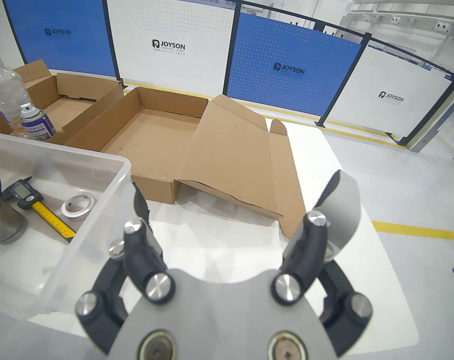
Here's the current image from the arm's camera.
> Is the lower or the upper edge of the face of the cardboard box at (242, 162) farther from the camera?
Upper.
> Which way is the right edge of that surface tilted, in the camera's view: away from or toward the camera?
Away.
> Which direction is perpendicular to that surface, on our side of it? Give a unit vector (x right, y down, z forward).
x=0.44, y=-0.57, z=-0.69
